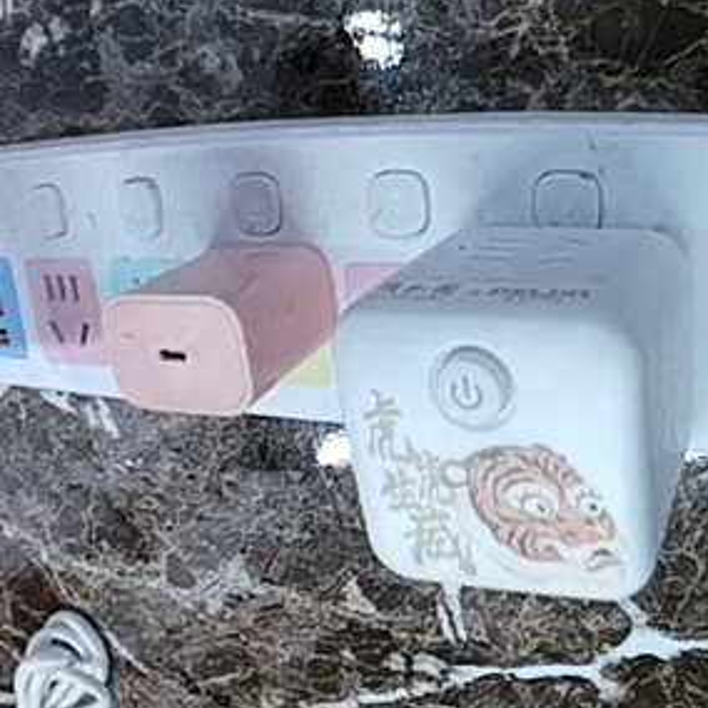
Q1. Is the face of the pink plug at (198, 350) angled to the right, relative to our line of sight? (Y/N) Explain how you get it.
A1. Normal (right, down, forward): [-0.45, 0.34, -0.83]
Result: N

